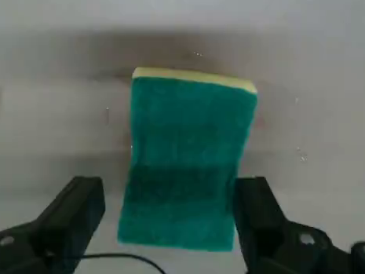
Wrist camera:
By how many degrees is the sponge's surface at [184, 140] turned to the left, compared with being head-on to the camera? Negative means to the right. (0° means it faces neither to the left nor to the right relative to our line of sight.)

-1

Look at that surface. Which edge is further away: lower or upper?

The lower edge.

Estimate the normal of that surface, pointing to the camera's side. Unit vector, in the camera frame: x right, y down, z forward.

[0.01, 0.43, -0.90]

